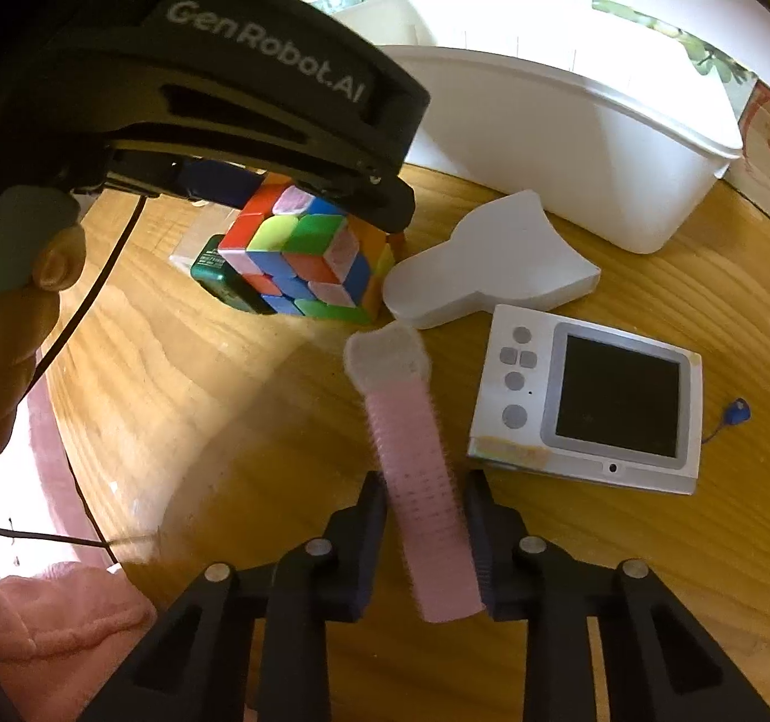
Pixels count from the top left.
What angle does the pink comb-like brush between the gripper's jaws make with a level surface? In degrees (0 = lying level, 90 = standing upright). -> 6°.
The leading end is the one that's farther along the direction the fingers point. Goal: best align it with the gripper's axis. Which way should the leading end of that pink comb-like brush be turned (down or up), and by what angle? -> Turn it down by 65°.
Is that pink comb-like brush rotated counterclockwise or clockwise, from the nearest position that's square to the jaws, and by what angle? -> Counterclockwise by 16°.
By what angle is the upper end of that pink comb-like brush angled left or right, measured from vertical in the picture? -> Left by 14°.
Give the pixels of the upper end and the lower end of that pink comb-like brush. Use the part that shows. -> [378, 325] and [454, 619]
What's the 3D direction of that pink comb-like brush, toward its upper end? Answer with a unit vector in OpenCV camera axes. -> [-0.22, -0.93, 0.29]
